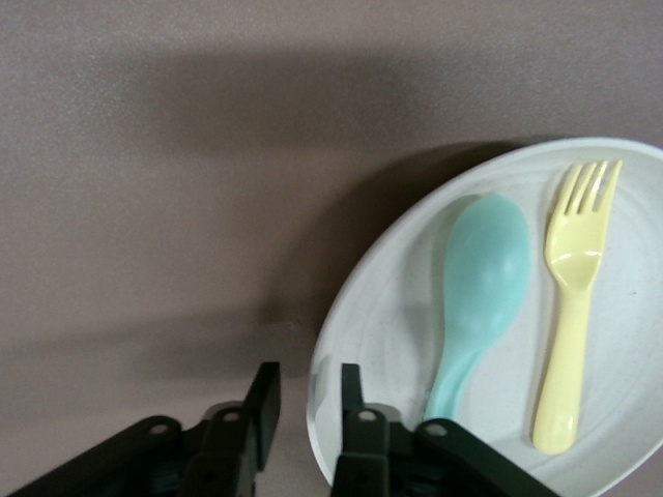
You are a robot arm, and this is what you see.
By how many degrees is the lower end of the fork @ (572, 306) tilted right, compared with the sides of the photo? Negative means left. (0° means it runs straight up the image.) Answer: -5
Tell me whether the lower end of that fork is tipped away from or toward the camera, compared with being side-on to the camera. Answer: away from the camera
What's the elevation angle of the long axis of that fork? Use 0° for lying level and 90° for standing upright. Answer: 1°
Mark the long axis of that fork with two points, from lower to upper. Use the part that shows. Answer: (557, 456) and (585, 161)
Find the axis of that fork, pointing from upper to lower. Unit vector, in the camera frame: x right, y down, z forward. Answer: (0.14, 0.93, 0.35)
